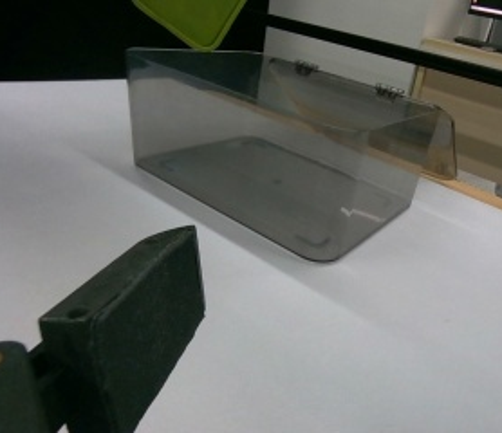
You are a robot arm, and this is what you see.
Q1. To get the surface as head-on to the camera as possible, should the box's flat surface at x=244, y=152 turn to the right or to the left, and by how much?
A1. turn it 46 deg right

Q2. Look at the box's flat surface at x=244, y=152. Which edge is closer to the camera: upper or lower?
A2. upper

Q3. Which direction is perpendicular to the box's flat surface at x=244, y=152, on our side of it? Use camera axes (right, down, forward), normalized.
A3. x=-0.69, y=0.32, z=-0.65

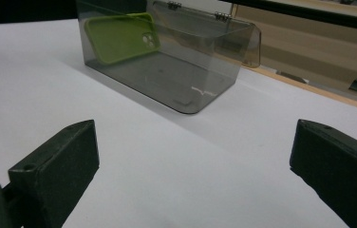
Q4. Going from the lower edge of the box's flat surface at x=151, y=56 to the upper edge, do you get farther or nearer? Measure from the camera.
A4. nearer

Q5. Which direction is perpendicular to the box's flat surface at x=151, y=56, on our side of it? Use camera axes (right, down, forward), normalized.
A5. x=-0.56, y=0.41, z=-0.72

